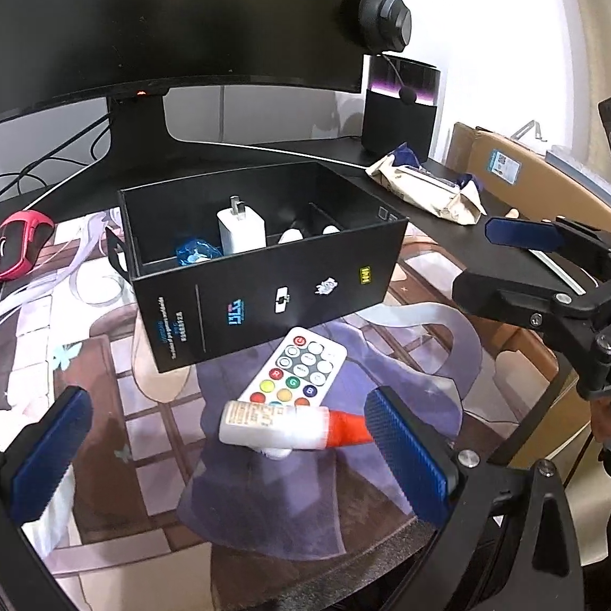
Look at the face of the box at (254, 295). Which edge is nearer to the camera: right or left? Left.
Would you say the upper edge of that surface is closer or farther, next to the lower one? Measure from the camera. Closer.
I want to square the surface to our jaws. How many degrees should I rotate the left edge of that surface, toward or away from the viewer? Turn it away from the viewer by 20°.
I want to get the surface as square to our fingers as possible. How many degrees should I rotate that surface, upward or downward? Turn it up by 24°.
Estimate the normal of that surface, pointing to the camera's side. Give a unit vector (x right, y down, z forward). (0.50, 0.63, -0.60)
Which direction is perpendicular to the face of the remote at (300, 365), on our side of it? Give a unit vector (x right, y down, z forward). (0.13, -0.72, -0.68)
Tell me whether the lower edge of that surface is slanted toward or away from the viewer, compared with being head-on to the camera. Toward.
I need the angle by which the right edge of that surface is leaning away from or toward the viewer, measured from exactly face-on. Away by 10°.
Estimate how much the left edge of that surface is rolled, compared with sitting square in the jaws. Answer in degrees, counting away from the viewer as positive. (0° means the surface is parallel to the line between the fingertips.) 2
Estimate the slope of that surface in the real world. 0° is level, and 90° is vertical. 0°.
